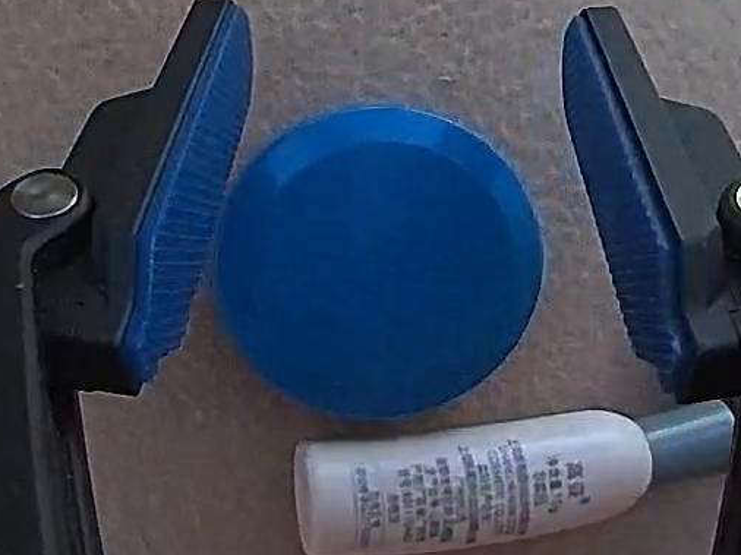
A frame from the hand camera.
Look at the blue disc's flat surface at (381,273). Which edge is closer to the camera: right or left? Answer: left
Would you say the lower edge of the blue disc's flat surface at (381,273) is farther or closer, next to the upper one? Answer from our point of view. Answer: farther
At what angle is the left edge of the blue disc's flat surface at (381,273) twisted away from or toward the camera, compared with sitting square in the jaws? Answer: toward by 12°
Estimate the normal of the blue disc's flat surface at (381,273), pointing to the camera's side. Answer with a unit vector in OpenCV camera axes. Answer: (0.18, 0.15, -0.97)
